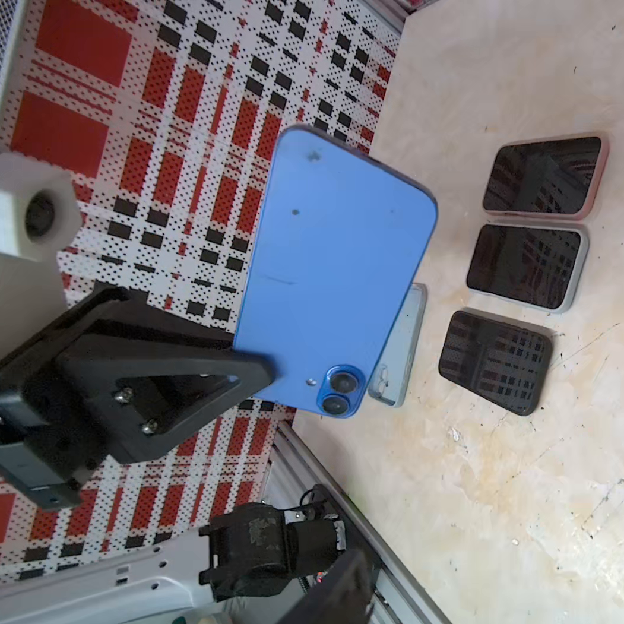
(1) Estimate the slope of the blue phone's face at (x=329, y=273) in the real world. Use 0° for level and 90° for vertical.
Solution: 64 degrees.
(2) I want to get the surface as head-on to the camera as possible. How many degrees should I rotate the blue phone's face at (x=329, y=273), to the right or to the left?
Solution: Turn it to the right by 16 degrees.
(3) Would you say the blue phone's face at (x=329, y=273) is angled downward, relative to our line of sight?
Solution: Yes.
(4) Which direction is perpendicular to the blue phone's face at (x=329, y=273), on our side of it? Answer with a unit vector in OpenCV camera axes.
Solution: (-0.27, 0.48, -0.84)
